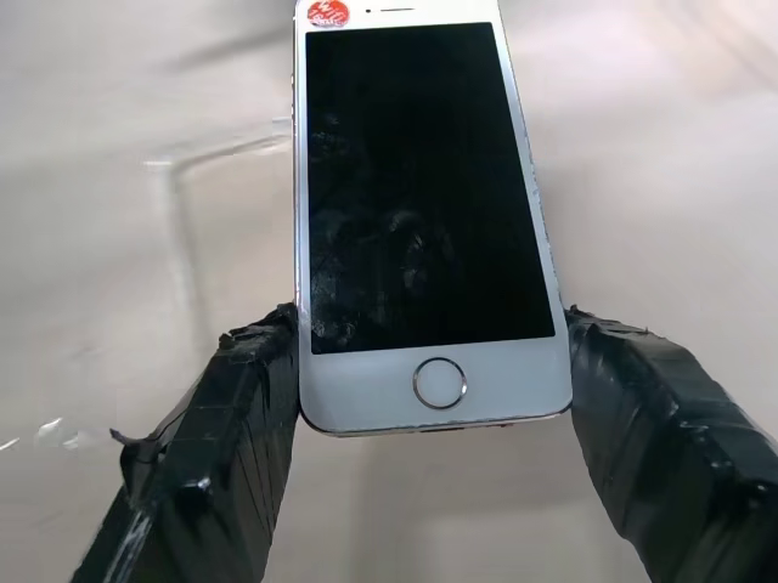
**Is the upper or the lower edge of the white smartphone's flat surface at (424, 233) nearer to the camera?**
lower

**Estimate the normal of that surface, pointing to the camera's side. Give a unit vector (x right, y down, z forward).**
x=0.00, y=-0.34, z=-0.94

